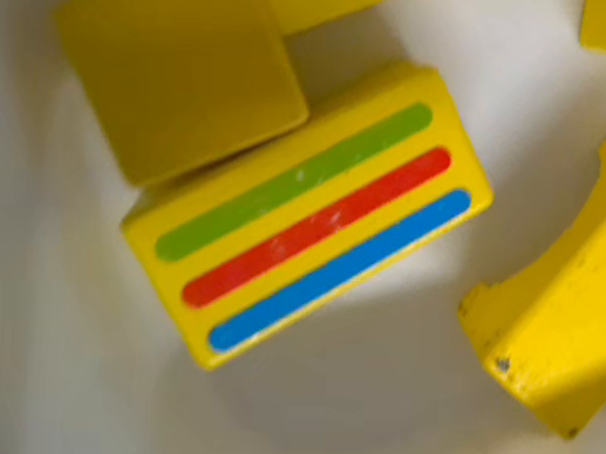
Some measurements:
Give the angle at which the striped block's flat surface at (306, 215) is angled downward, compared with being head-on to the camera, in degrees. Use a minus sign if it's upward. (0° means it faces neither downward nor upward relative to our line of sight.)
13
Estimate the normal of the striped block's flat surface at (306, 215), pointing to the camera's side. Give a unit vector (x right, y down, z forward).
[0.06, 0.23, -0.97]
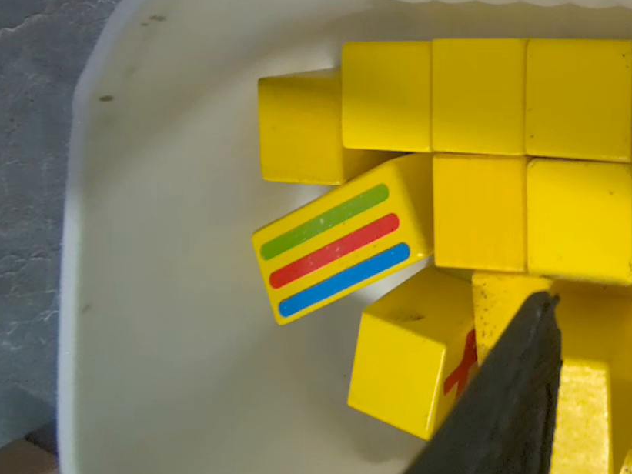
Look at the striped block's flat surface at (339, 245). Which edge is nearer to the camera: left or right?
right
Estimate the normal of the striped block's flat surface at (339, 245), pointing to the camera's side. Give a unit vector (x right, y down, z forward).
[-0.69, 0.22, -0.69]
